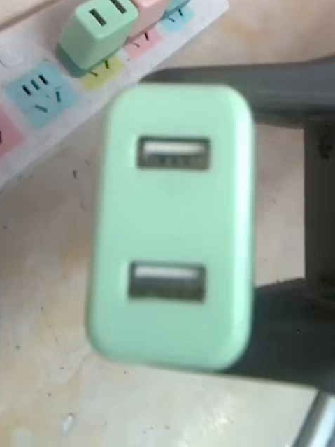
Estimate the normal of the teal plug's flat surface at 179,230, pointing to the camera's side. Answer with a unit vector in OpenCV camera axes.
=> x=-0.23, y=0.05, z=-0.97
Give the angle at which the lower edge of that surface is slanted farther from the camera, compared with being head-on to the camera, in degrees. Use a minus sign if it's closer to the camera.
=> 4
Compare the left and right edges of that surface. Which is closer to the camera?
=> Right.
